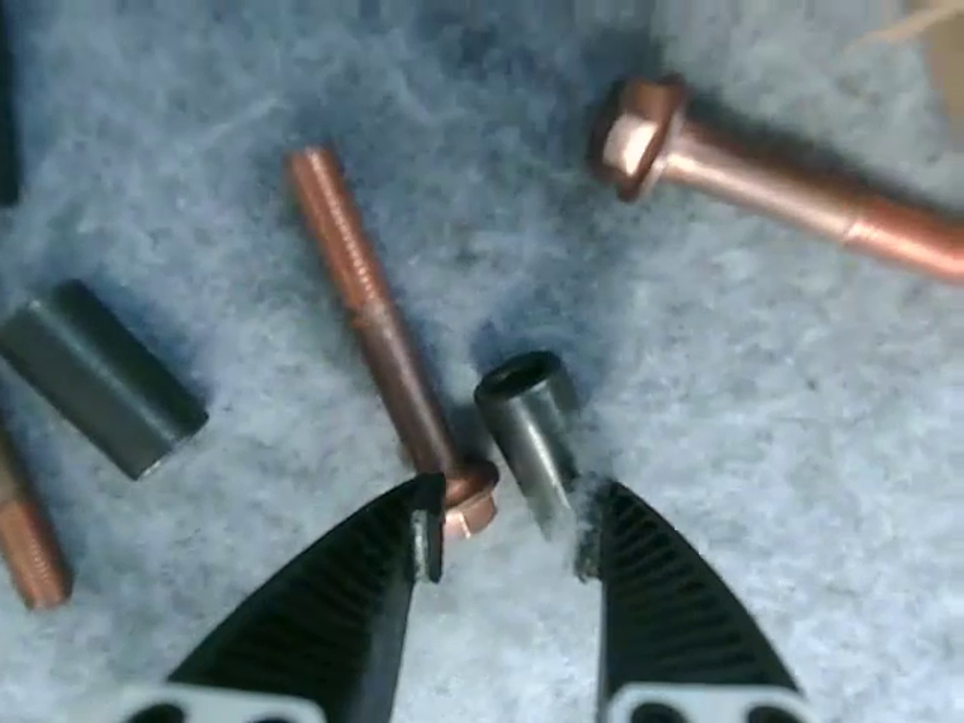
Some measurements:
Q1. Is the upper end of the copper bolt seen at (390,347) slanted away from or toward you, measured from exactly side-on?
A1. Toward.

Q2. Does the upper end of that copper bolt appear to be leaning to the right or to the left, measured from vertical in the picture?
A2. Left.

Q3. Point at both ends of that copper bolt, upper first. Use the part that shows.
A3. (296,152) and (477,531)

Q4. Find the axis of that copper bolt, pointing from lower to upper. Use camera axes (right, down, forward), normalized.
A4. x=-0.39, y=-0.89, z=-0.24

